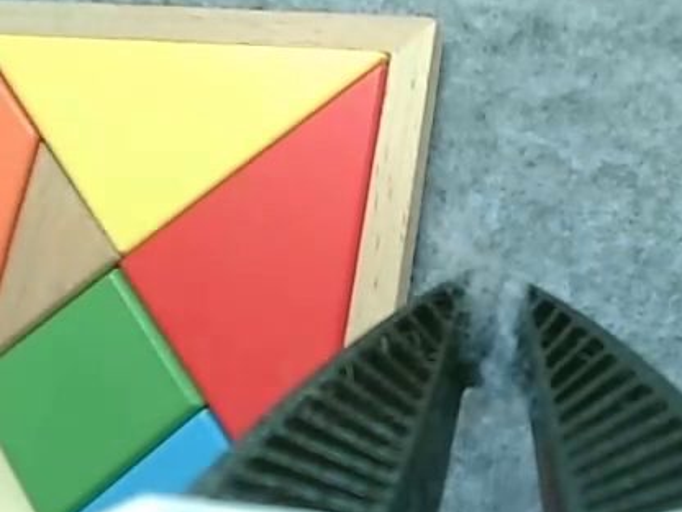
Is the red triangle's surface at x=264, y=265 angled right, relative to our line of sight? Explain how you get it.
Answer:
Normal (right, down, forward): (-0.28, -0.19, -0.94)
Result: no
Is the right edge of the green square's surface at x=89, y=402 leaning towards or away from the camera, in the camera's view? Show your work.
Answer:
Normal (right, down, forward): (-0.30, -0.20, -0.93)
Result: towards the camera
